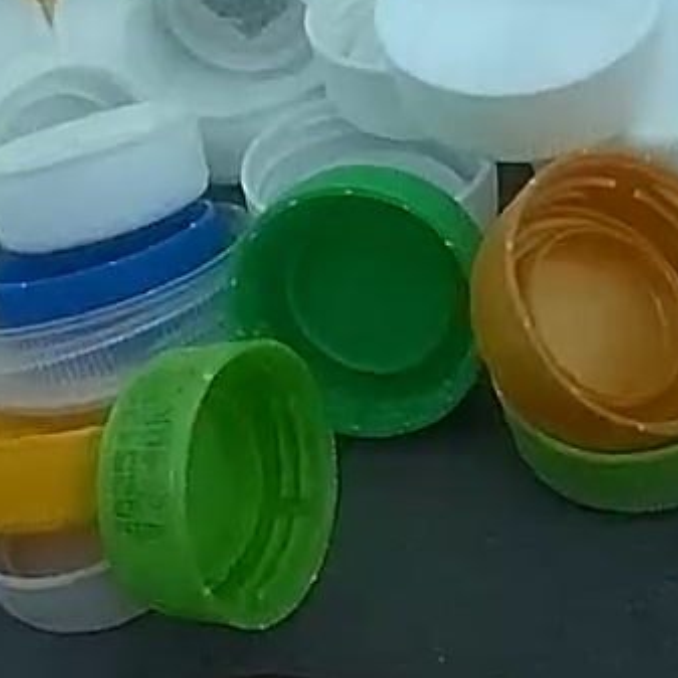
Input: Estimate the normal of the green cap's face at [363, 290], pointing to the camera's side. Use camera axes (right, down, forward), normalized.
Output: (-0.30, 0.24, -0.92)
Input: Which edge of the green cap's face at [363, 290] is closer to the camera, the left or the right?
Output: the right edge
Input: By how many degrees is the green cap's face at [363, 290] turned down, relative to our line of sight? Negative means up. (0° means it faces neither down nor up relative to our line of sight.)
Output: 12
